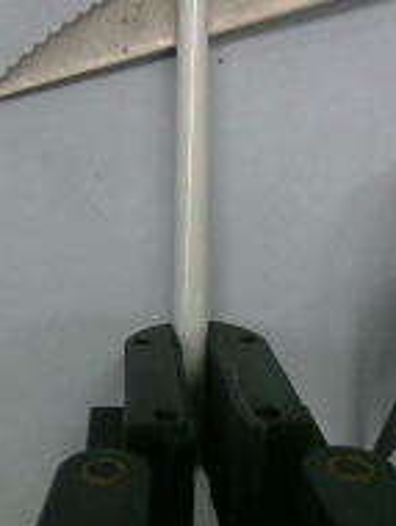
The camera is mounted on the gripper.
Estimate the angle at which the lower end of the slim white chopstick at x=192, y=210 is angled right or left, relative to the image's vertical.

1 deg left

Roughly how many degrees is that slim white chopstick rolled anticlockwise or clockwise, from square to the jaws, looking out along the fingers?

0 deg

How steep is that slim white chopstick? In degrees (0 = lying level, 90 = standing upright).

2 deg

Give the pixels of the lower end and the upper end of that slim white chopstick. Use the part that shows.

x=189, y=397 and x=195, y=0

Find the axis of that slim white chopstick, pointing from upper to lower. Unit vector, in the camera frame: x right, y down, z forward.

[-0.01, 1.00, 0.01]

